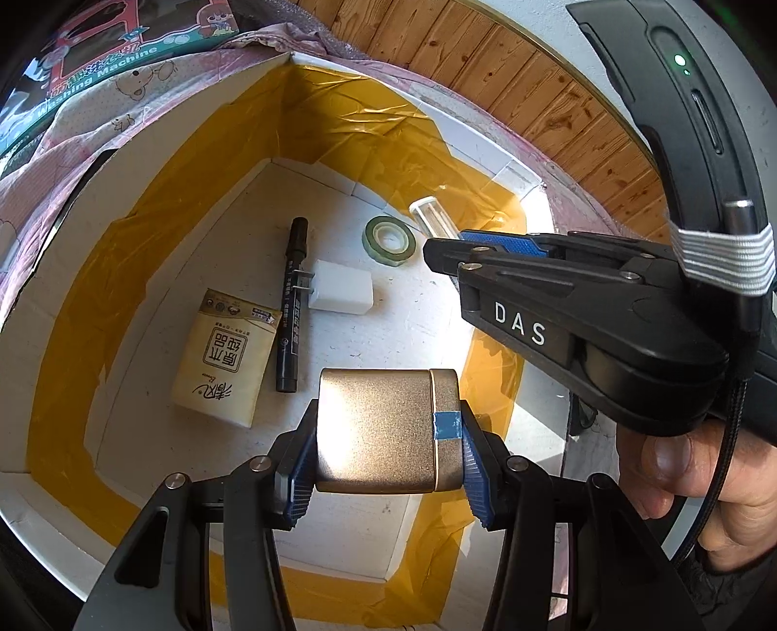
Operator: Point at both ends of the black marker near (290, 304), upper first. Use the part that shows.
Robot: (300, 217) and (287, 392)
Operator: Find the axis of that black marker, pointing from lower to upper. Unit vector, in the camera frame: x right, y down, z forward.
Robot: [-0.05, -0.93, 0.37]
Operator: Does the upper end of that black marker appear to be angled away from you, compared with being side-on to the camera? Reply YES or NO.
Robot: YES
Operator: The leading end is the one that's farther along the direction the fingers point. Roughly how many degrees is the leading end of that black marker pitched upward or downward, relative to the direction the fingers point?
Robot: Up by 56 degrees.
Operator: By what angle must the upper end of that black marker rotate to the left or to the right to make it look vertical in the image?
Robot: Turn it left by 4 degrees.
